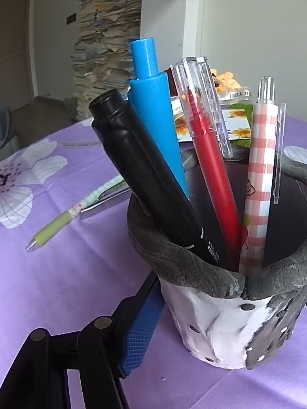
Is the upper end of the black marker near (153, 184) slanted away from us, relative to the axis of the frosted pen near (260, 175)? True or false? False
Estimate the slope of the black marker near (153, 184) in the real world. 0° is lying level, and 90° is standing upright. 60 deg
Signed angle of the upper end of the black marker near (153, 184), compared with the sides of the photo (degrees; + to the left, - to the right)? 34
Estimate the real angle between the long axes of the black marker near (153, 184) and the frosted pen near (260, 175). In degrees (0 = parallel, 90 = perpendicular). 39 deg
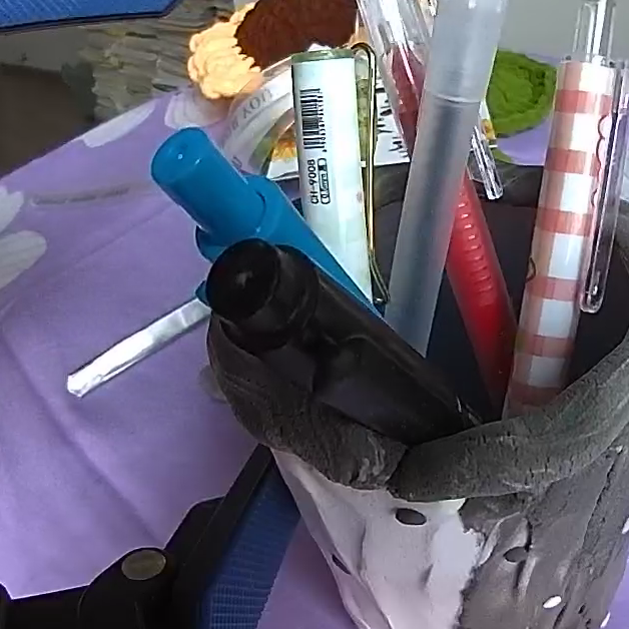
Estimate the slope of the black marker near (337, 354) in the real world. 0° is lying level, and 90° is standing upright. 58 deg
